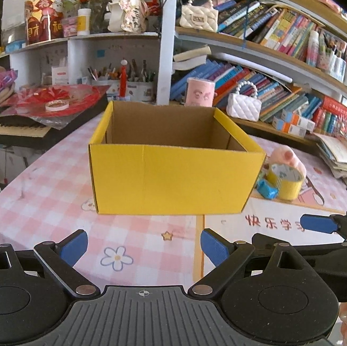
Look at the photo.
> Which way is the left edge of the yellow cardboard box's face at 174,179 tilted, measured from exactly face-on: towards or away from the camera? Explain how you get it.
Normal (right, down, forward): x=0.15, y=0.58, z=-0.80
Result: Towards
